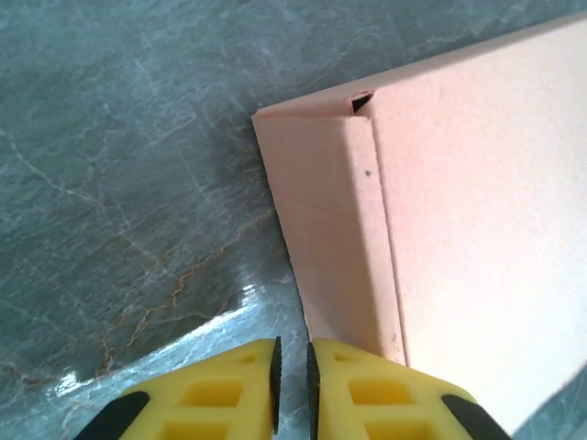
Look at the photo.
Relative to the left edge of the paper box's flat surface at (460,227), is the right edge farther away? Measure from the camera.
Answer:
Yes.
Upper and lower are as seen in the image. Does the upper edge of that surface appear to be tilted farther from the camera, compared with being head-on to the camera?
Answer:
No.
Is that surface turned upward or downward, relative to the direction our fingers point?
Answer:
Up.
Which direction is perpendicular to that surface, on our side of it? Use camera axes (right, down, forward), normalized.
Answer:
(0.53, 0.20, -0.82)
